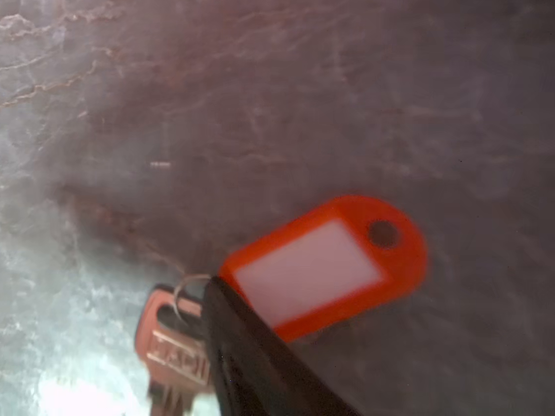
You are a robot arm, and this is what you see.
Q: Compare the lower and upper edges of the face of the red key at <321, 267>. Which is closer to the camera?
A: upper
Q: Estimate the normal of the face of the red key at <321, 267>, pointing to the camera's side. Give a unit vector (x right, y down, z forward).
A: x=0.07, y=0.16, z=-0.99
